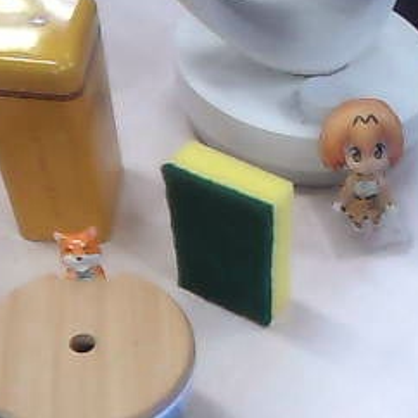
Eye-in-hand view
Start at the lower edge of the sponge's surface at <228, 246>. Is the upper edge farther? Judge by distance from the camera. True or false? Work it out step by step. Normal (right, down, forward): (-0.51, 0.58, -0.63)
Result: False
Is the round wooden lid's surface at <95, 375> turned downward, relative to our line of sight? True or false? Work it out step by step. Normal (right, down, forward): (-0.03, -0.74, -0.67)
Result: False
